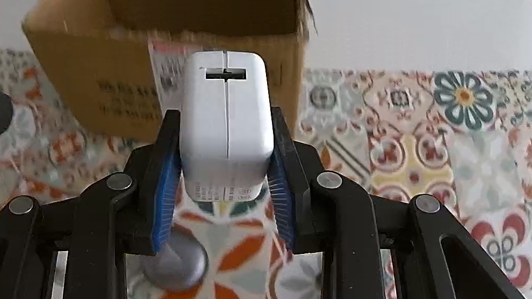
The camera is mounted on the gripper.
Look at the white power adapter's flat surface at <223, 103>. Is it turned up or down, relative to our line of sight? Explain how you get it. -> Normal (right, down, forward): x=0.12, y=-0.33, z=-0.94
Result: Up
